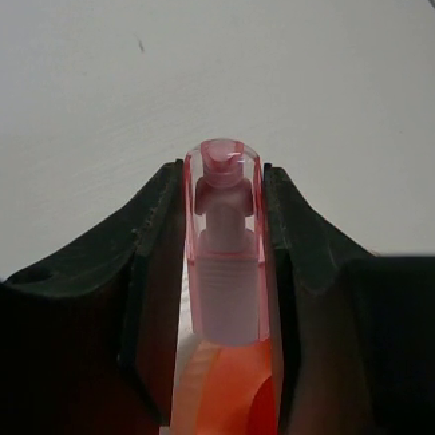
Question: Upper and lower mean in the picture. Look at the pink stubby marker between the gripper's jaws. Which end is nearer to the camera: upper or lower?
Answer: The upper end.

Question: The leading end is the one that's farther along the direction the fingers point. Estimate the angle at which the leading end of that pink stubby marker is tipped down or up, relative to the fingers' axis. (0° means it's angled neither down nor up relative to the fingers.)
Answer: 72 degrees up.

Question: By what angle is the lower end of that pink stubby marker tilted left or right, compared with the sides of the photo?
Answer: 3 degrees right.

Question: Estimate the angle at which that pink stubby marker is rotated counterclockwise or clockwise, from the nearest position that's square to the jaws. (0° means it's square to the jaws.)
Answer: 0 degrees.

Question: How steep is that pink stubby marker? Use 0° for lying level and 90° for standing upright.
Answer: 54 degrees.

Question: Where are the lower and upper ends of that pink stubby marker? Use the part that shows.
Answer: (x=231, y=345) and (x=222, y=139)

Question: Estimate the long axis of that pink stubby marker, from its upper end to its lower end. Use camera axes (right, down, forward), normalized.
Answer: x=0.04, y=0.74, z=0.68

